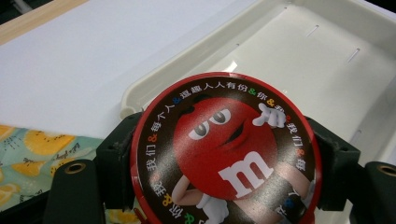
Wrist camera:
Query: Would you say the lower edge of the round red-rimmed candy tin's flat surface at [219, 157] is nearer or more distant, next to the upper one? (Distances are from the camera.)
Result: Nearer.
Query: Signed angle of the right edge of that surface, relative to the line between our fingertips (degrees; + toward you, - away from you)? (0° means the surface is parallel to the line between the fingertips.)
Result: -2
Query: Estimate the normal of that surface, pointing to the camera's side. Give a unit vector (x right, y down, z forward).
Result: [0.04, -0.37, -0.93]
